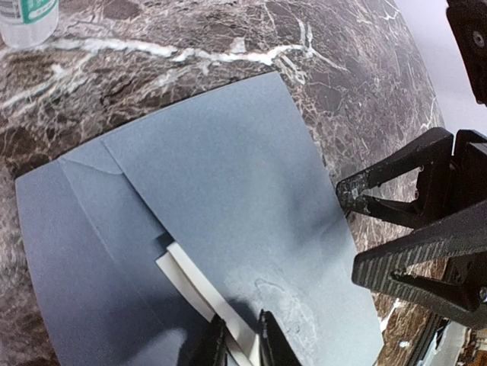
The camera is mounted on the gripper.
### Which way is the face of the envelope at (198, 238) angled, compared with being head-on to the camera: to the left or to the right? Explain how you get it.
Normal (right, down, forward): [0.56, -0.13, -0.82]
Result: To the right.

